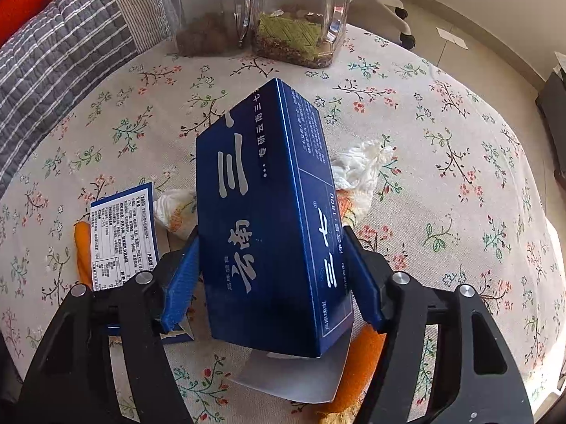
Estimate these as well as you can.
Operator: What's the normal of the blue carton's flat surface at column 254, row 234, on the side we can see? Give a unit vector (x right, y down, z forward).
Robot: [-0.54, -0.06, -0.84]
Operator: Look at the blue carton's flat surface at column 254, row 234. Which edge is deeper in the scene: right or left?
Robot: the left edge
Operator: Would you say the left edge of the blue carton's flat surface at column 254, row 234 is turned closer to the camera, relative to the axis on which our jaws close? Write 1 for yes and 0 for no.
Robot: 0
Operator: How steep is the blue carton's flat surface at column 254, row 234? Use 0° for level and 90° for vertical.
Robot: 36°
